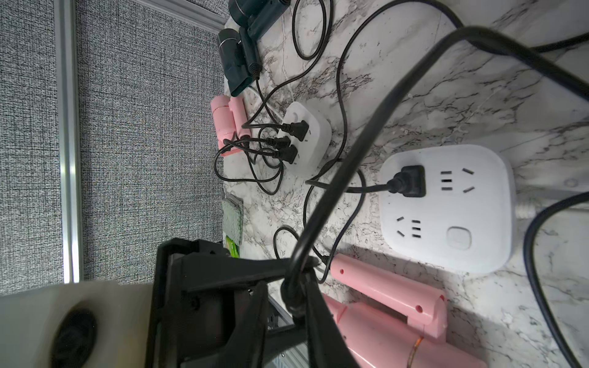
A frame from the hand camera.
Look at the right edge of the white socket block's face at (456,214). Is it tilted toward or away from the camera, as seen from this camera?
toward
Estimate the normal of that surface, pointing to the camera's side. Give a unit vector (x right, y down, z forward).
x=-0.79, y=0.01, z=-0.61
